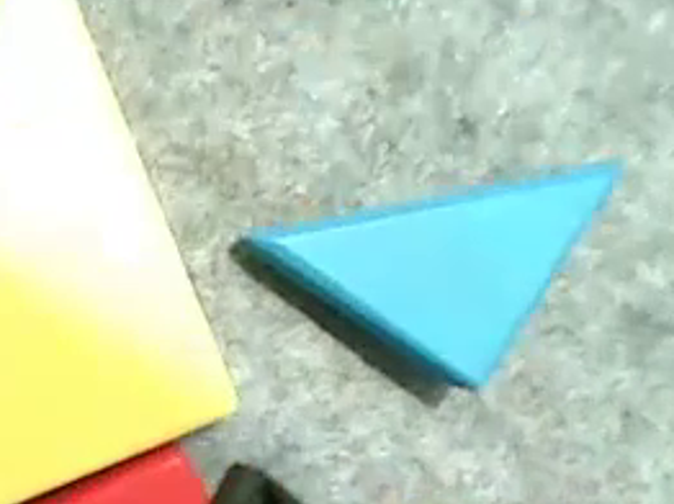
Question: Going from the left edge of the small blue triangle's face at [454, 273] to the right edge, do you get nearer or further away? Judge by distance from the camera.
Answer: further away

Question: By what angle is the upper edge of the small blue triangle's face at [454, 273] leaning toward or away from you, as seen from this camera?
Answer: 1 deg away from me

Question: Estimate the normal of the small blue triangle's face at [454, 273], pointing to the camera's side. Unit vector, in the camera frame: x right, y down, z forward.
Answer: (0.32, -0.04, -0.95)

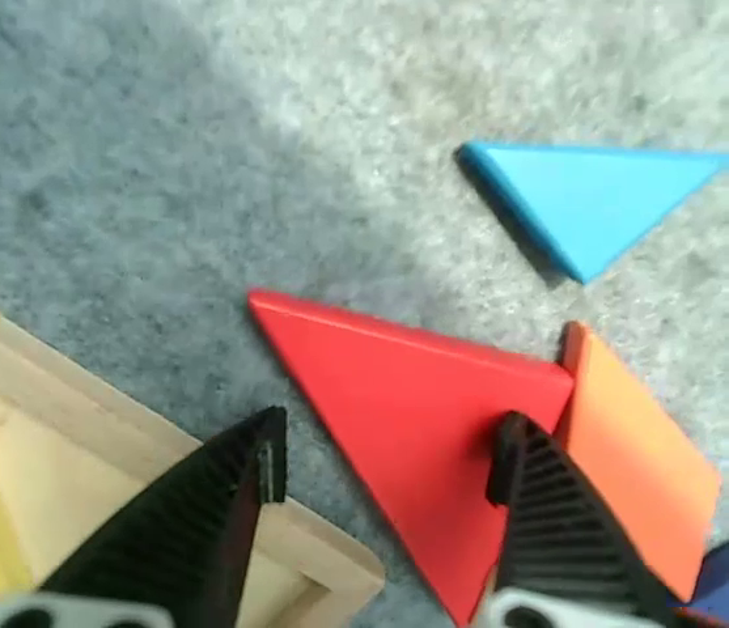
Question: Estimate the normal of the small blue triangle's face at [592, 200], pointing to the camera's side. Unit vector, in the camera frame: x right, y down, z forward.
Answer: (0.07, 0.24, -0.97)

